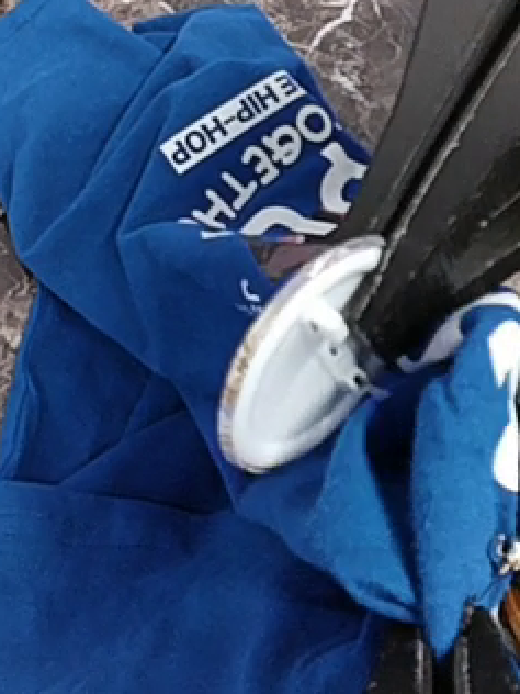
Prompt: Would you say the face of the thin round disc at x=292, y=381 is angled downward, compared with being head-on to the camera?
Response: Yes

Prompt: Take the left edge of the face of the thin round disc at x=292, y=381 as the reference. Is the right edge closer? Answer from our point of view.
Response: No

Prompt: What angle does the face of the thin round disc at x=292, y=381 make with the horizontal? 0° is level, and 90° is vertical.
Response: 69 degrees

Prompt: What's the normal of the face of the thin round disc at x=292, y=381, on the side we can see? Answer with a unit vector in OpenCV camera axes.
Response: [0.56, 0.44, -0.70]

